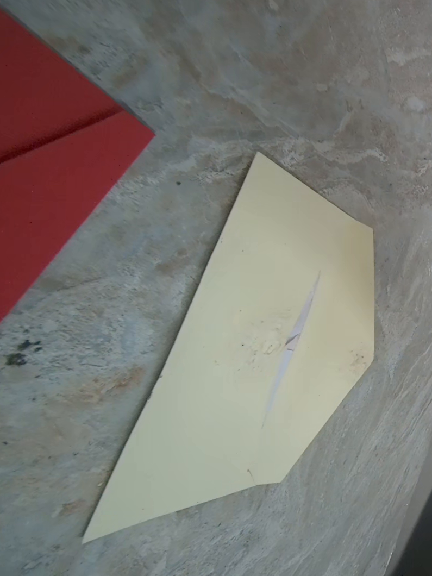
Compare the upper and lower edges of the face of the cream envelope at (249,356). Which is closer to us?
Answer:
The upper edge.
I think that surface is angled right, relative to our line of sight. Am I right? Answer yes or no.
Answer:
Yes.
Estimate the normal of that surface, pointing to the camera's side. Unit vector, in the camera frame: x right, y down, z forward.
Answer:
x=0.60, y=0.25, z=-0.76
